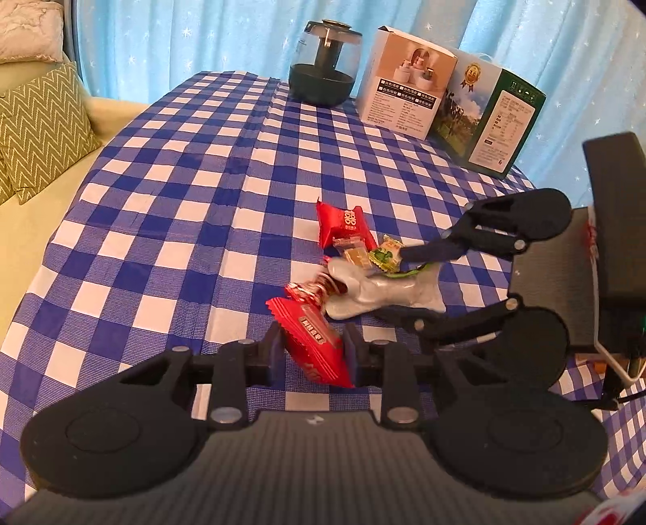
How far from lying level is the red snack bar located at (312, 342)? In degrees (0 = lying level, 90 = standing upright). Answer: 5°
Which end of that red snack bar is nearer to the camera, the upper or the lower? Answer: Lower
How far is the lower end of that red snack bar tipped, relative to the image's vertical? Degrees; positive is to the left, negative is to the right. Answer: -33
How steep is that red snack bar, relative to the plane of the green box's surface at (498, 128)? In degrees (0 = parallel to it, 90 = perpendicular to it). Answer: 59°
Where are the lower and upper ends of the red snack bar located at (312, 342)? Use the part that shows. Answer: (344, 392) and (280, 292)
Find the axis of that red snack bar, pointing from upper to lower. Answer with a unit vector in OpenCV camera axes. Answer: (0.54, 0.76, -0.36)
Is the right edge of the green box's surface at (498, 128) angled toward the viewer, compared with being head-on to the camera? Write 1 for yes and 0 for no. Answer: 0
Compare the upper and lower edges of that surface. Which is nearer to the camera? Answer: Upper
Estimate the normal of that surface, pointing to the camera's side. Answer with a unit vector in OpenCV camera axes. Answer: (0.08, 0.75, -0.65)
